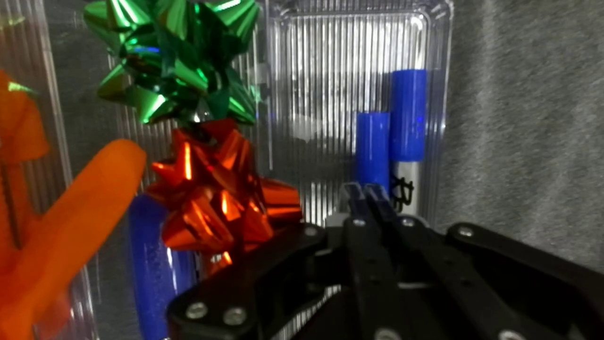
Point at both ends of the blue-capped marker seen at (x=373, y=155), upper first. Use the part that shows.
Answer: (x=373, y=112) and (x=374, y=197)
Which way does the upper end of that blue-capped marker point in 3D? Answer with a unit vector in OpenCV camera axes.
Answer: [-0.05, -0.98, -0.17]
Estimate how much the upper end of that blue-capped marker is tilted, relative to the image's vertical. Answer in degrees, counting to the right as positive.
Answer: -1
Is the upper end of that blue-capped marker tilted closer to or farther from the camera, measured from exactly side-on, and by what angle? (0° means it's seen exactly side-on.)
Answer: Closer to the camera by 8 degrees.
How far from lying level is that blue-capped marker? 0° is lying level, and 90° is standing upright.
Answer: 1 degree.
